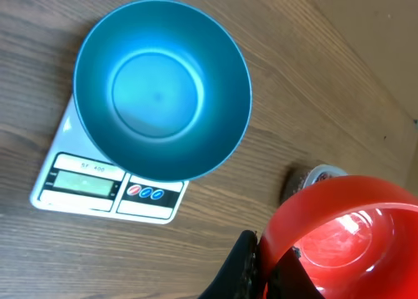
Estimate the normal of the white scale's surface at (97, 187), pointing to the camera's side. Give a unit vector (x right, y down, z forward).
[0.43, 0.25, -0.87]
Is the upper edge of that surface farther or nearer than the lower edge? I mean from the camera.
nearer
